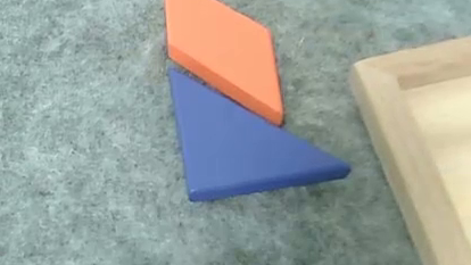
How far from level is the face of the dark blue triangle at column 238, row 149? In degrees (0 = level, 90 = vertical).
2 degrees
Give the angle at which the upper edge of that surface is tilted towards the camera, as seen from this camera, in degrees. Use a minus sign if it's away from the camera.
-25
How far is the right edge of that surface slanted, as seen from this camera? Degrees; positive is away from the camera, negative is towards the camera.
3
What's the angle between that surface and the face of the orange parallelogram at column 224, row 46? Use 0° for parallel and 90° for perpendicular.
3 degrees
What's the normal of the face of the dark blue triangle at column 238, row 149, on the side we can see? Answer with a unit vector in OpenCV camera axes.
x=0.04, y=-0.46, z=-0.89
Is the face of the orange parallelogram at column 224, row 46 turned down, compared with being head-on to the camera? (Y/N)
N
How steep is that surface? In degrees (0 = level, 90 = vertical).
2 degrees
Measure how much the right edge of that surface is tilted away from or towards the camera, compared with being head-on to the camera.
2 degrees away from the camera
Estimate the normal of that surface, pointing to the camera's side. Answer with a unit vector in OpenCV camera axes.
x=0.06, y=-0.50, z=-0.86
